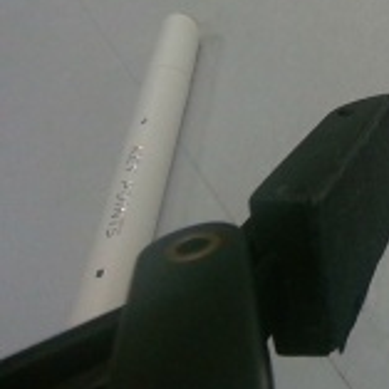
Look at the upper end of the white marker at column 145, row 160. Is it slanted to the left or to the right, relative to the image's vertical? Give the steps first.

Ends: upper column 187, row 16; lower column 98, row 323
Result: Right

